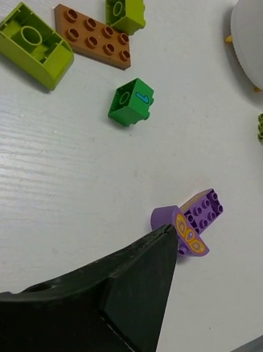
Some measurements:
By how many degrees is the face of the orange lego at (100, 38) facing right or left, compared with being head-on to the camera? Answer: right by 37 degrees
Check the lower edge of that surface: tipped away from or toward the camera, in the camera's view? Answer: toward the camera
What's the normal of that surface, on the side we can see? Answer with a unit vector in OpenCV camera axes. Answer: [0.58, -0.15, -0.80]
